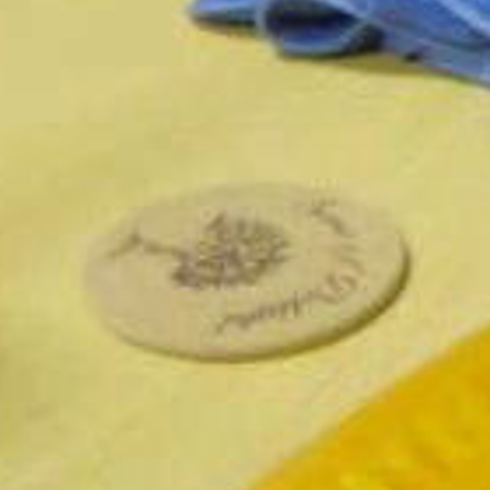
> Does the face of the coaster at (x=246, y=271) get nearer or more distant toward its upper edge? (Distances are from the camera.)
More distant
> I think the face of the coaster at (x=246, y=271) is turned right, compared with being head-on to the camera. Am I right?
Nope
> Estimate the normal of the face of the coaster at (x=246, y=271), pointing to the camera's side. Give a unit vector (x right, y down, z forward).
[-0.16, -0.82, -0.54]
